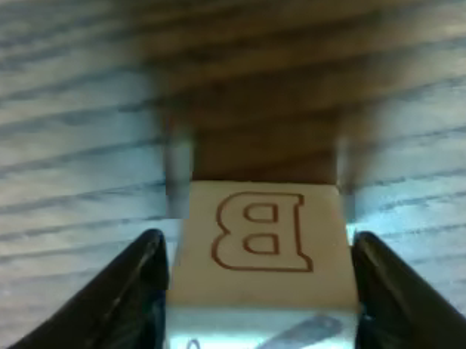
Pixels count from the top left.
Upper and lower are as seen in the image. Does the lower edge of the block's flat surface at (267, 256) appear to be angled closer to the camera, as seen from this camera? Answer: Yes
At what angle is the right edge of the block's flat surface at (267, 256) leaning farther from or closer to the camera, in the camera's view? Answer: 5 degrees farther
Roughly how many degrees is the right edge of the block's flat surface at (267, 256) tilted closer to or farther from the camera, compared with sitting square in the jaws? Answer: 3 degrees farther
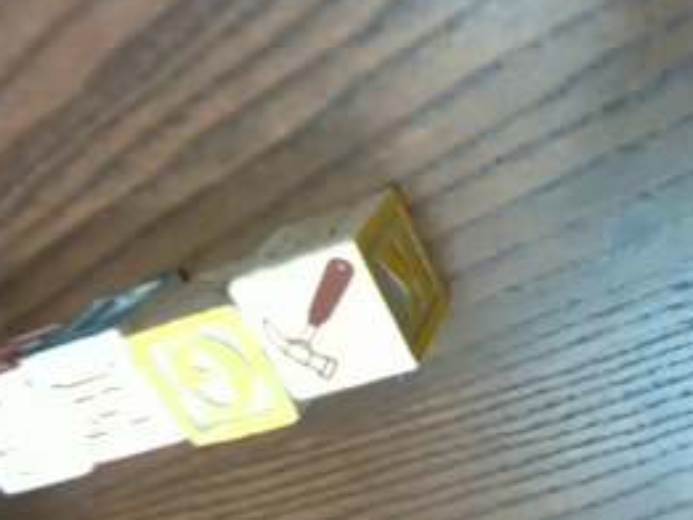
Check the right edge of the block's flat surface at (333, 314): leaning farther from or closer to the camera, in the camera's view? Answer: Closer
